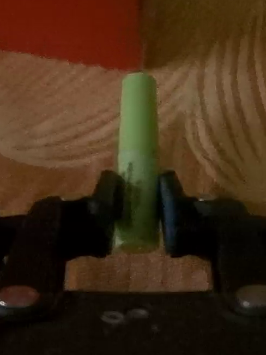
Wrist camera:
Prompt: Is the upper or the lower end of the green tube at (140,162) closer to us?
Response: The lower end.

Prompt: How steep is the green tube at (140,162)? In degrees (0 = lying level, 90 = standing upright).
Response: 8 deg.

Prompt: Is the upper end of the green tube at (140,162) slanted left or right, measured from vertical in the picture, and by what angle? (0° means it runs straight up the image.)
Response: Left by 1 deg.

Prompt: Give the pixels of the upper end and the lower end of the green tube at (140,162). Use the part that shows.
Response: (138,72) and (141,251)

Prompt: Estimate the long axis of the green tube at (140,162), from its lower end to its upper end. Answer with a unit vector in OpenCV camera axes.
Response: (0.00, -0.84, 0.55)

